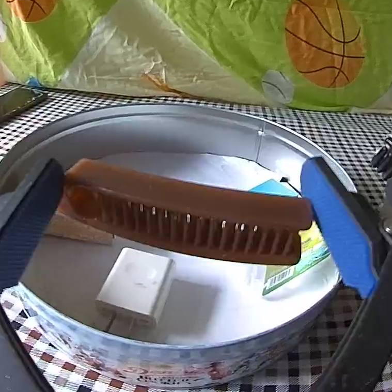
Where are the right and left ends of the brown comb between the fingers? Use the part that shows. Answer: (309, 237) and (62, 184)
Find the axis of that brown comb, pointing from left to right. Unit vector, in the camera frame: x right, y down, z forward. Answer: x=0.98, y=0.21, z=-0.08
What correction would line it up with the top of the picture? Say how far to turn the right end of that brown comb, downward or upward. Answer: Turn it 12° up.
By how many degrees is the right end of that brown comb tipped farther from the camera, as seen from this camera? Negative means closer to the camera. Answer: -7
